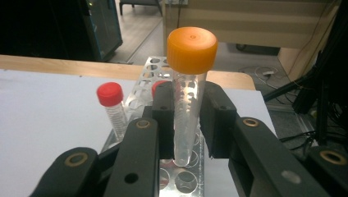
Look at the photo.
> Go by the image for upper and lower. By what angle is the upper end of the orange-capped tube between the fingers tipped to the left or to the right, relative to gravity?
1 degree to the right
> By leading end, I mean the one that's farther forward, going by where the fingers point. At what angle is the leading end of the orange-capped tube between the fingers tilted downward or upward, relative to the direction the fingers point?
59 degrees downward
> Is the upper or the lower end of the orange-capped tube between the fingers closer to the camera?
The upper end
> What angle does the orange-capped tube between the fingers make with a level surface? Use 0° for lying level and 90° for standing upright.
81 degrees
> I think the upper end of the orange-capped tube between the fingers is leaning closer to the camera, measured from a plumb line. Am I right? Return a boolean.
True
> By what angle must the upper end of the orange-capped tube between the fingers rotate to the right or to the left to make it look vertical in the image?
Turn it 5 degrees to the left
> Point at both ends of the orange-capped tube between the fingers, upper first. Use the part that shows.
(192, 27) and (181, 166)
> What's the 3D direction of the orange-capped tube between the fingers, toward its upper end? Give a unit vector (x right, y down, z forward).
x=0.00, y=-0.65, z=-0.76
